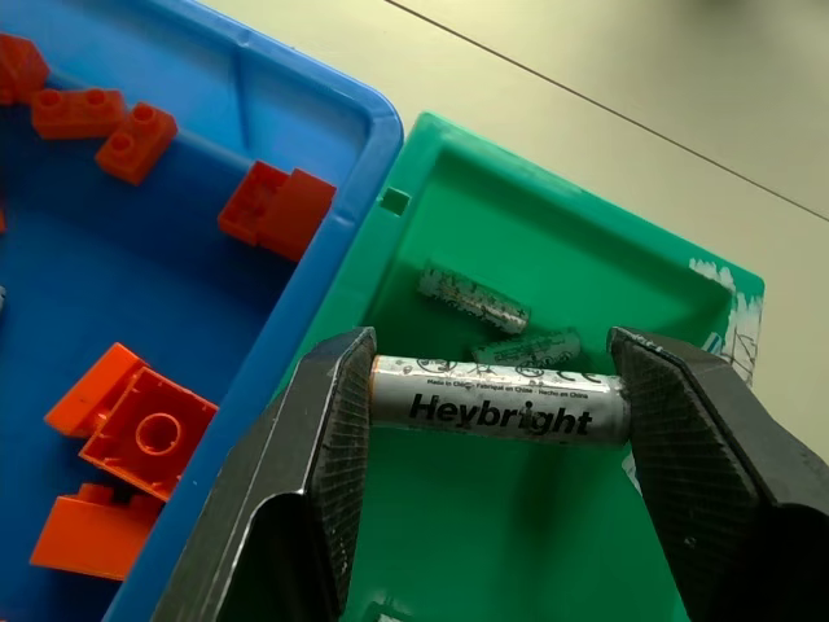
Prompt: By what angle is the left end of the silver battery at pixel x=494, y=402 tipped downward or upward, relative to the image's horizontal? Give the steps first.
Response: Ends: left x=369, y=390; right x=630, y=415
Result: 5° up

